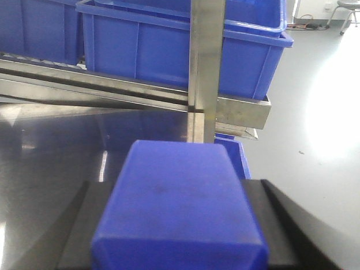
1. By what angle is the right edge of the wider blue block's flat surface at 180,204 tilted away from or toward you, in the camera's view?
Away from me by 2°.
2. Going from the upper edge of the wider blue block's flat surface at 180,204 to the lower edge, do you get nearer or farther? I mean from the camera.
Nearer.
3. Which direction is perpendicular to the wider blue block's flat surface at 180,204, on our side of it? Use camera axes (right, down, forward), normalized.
[0.02, -0.90, -0.43]
